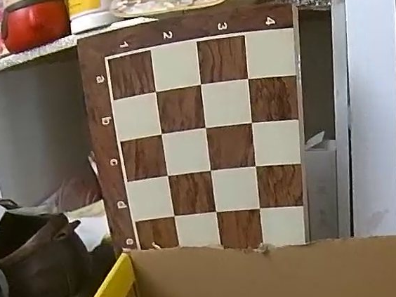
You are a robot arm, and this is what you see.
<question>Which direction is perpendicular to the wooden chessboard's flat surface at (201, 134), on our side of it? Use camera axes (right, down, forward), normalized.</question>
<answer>x=-0.24, y=0.19, z=-0.95</answer>
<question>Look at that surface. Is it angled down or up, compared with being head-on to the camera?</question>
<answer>down</answer>
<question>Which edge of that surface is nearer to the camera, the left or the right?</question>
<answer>the right edge</answer>
